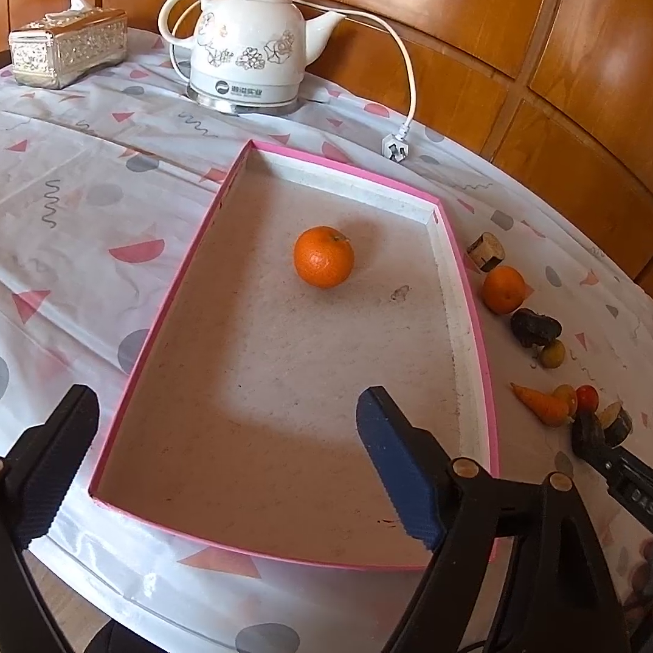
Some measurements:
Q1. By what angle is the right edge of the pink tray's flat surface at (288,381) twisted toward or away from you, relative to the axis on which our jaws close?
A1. 7° away.

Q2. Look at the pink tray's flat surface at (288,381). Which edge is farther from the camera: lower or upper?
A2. Upper.

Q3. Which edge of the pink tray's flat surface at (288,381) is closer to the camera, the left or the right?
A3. Left.

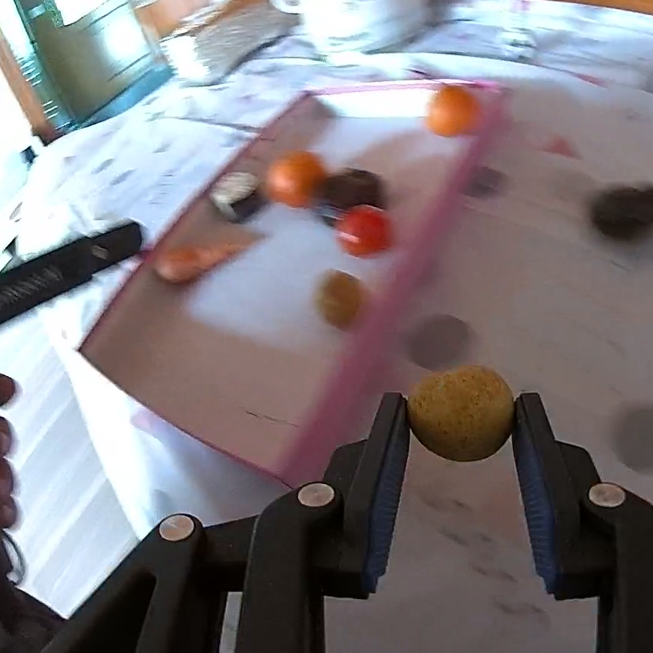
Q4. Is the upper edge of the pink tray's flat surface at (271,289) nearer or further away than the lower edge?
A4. Further away.

